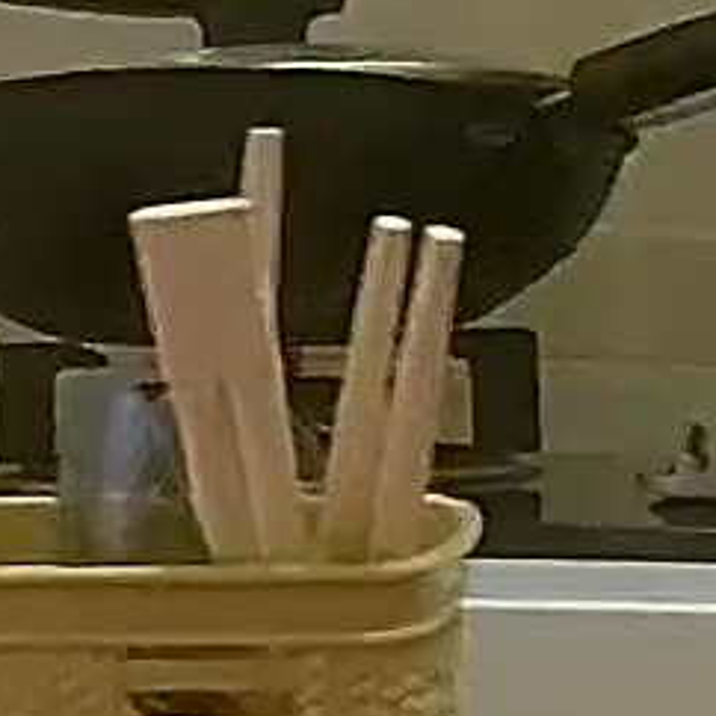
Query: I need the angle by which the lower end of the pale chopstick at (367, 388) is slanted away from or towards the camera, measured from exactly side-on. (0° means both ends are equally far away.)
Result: 24 degrees away from the camera.
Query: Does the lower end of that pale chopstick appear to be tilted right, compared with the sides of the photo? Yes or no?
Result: No.
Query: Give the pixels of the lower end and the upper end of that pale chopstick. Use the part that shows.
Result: (339, 560) and (395, 217)
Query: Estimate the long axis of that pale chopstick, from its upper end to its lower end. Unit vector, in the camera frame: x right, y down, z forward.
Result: x=-0.14, y=0.91, z=0.38
